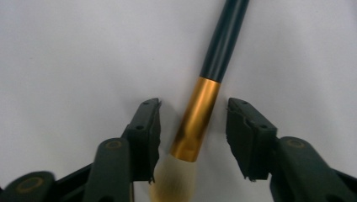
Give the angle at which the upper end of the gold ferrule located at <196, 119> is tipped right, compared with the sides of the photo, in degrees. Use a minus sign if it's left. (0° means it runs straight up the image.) 19
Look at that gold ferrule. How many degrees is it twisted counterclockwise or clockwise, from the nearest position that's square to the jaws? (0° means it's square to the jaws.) clockwise by 18 degrees
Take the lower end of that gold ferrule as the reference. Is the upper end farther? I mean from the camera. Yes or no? no
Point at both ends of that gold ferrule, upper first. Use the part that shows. <209, 80> and <182, 159>
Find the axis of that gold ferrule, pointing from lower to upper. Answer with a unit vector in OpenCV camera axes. x=0.31, y=-0.94, z=-0.10
